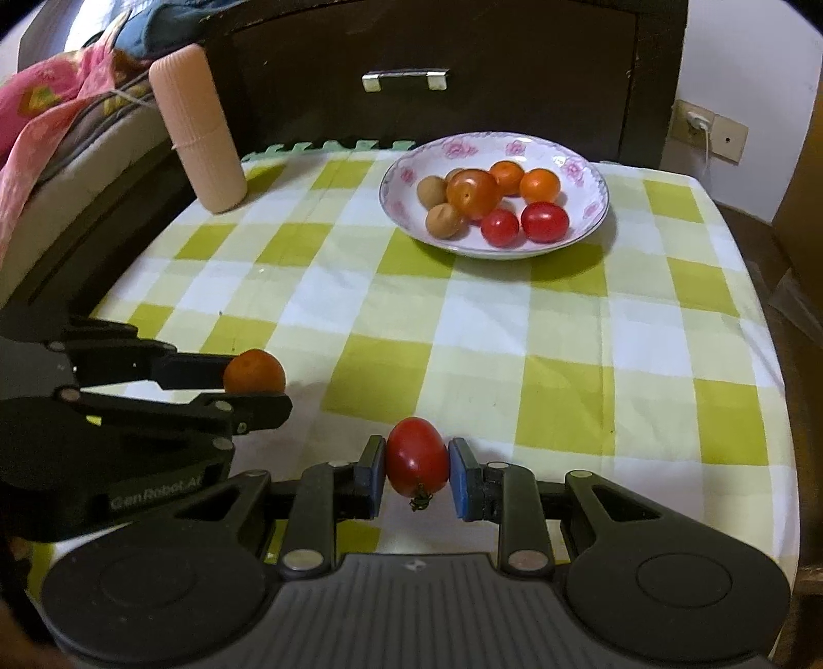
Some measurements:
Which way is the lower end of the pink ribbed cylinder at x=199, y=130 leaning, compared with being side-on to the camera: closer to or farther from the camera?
Farther from the camera.
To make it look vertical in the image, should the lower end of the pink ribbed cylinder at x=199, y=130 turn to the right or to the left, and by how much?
Turn it to the left by 21 degrees.
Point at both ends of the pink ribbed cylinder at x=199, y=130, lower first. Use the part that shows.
x=230, y=208 and x=172, y=52
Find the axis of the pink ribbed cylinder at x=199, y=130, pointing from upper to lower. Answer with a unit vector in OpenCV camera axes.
[0.09, 0.62, 0.78]
